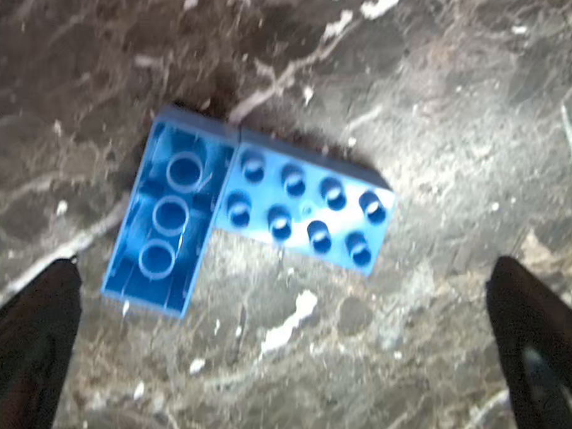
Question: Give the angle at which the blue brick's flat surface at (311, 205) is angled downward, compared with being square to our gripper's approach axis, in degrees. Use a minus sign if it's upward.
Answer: -25

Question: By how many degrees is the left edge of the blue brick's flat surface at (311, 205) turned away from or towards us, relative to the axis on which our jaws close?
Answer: Towards by 4 degrees

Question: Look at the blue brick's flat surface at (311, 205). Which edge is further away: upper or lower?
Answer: Lower

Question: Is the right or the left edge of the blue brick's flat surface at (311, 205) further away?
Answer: Right

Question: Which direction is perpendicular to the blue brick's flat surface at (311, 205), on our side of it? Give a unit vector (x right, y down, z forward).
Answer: [0.10, 0.38, -0.92]

